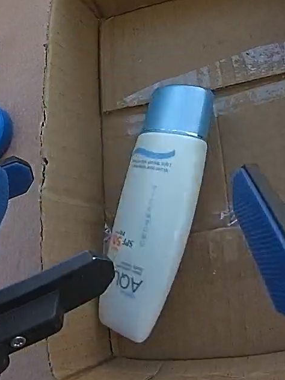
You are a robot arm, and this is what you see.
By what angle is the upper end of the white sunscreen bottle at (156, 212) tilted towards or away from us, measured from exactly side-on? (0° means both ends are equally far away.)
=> Away by 1 deg.
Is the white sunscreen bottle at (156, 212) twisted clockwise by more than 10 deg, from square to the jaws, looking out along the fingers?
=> Yep.
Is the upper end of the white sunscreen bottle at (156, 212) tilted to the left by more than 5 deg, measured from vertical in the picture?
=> Nope.
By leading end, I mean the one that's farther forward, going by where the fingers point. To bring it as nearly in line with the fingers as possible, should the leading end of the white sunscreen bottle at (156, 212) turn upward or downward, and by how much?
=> Turn it down by 53 deg.
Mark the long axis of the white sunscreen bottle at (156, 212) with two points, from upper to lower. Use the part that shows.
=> (187, 84) and (119, 337)
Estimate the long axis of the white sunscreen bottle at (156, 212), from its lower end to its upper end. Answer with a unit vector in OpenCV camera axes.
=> (0.25, -0.96, 0.07)
